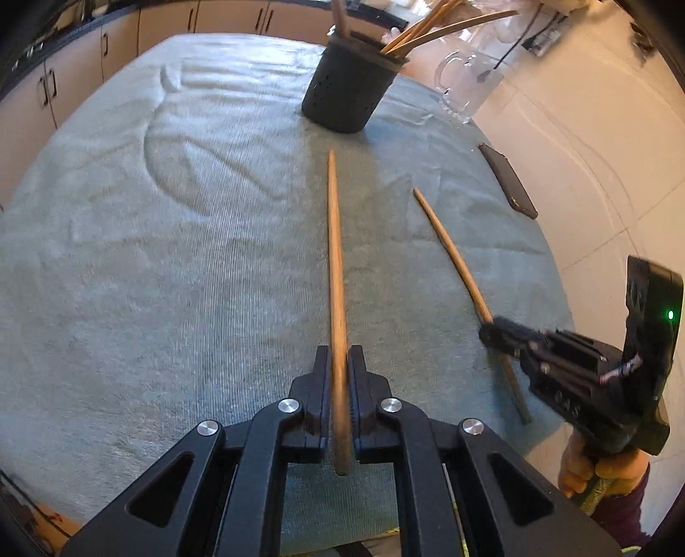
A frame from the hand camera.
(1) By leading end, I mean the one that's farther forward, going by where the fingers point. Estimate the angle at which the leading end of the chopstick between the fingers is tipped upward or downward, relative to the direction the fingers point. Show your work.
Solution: Ends: upper (331, 149); lower (344, 475)
Axis, lower to upper (right, down, forward): [-0.05, -0.83, 0.55]
Fingers: [-0.02, -0.24, 0.97]
Result: Up by 43°
